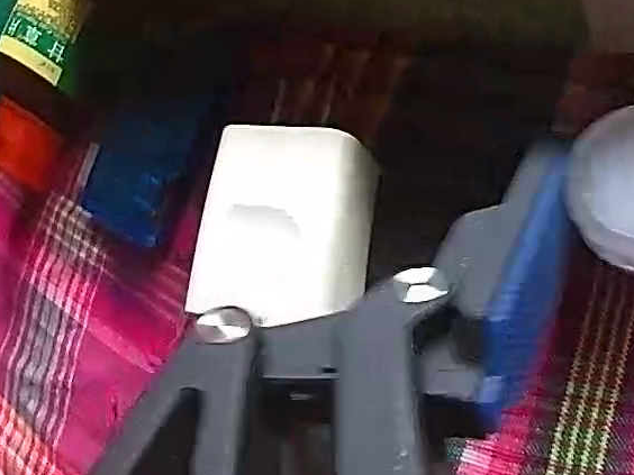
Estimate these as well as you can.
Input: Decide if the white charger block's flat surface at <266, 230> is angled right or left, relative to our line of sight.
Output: left
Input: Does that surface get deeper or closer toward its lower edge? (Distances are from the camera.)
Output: closer
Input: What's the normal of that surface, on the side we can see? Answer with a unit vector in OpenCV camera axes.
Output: x=-0.46, y=-0.32, z=-0.83
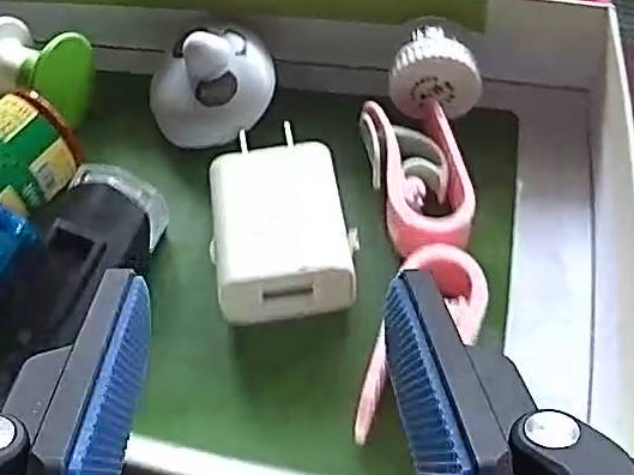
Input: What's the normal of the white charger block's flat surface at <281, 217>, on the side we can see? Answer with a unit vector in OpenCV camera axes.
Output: x=-0.05, y=-0.56, z=-0.83
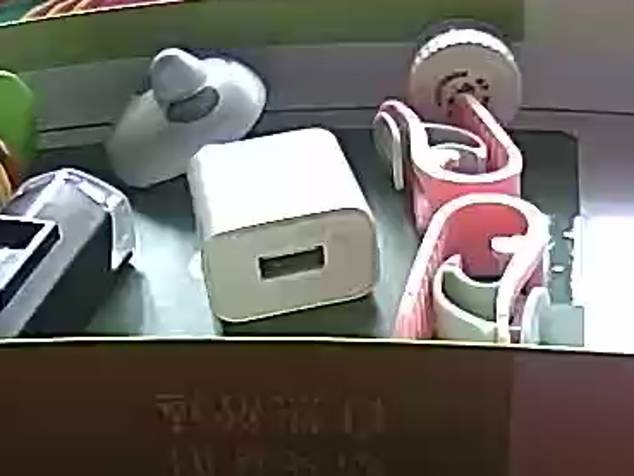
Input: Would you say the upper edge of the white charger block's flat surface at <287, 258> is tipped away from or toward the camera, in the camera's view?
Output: toward
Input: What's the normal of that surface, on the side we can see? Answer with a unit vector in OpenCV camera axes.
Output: x=0.17, y=0.41, z=-0.89
